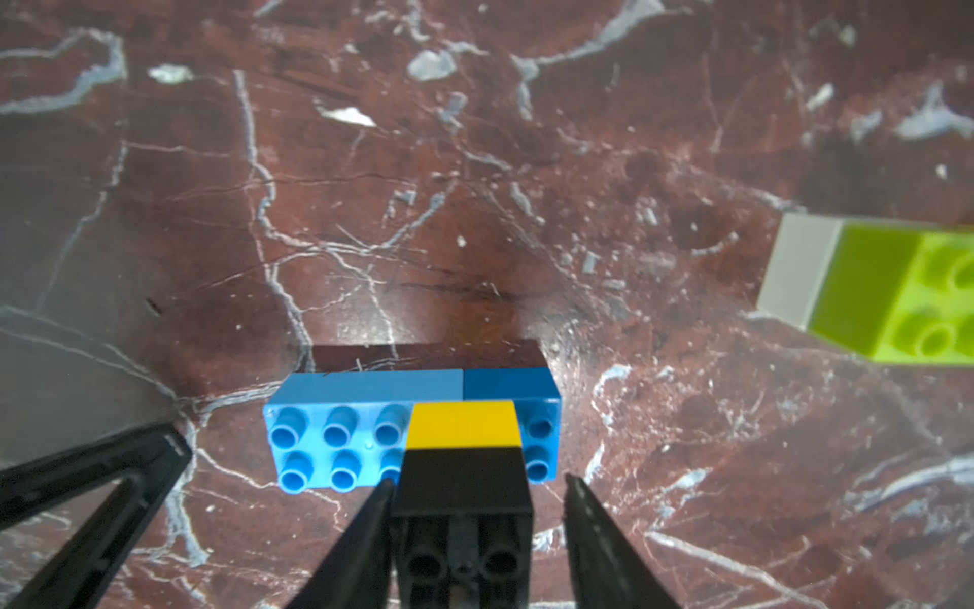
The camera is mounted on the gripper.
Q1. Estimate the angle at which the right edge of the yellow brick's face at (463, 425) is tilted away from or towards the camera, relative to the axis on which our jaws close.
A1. 0 degrees.

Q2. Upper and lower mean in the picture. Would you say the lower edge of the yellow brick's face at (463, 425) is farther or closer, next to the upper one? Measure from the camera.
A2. Closer.

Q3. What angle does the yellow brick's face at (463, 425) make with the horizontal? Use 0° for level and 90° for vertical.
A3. 81 degrees.

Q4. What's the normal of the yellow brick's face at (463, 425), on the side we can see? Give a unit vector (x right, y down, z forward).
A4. x=0.01, y=-0.87, z=-0.49

